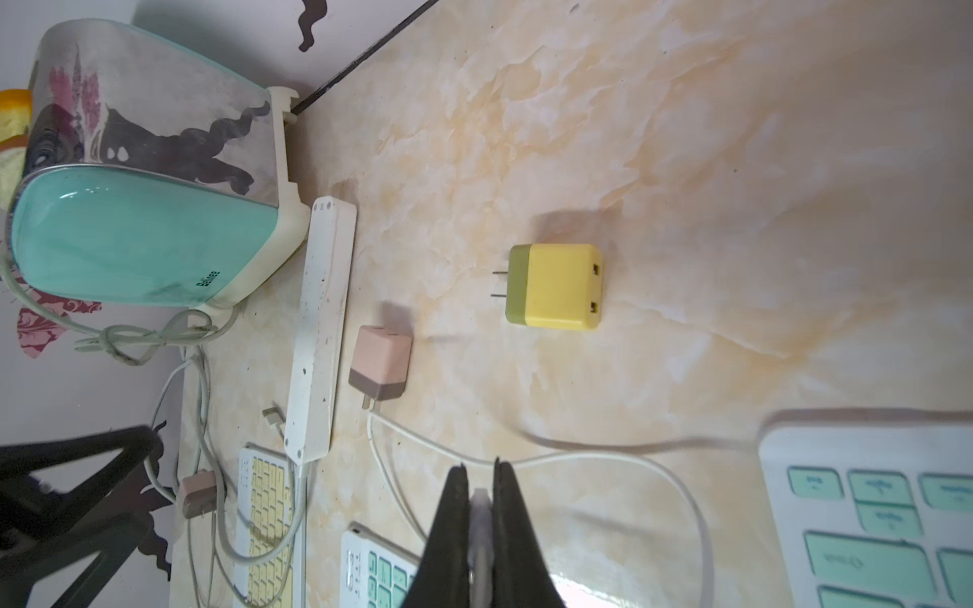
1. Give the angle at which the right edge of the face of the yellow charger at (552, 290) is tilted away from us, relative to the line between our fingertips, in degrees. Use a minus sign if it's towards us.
-33
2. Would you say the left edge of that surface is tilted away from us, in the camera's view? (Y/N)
Y
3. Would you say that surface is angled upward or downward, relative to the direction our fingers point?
up
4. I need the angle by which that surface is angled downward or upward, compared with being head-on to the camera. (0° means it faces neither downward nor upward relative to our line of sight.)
up by 5°
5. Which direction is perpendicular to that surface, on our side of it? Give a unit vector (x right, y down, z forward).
x=-0.52, y=-0.05, z=-0.85
